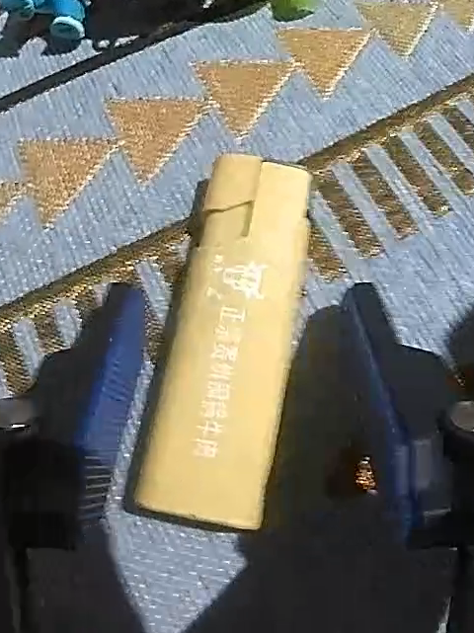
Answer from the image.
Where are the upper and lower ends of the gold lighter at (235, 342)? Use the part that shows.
(265, 158) and (203, 523)

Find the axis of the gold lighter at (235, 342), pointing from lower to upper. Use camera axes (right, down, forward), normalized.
(0.16, -0.95, 0.27)

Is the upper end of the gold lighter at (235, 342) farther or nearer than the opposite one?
farther

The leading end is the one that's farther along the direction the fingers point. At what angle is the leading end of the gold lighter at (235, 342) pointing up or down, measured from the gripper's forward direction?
up by 43°

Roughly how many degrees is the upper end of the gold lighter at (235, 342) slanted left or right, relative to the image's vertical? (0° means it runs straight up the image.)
right by 10°

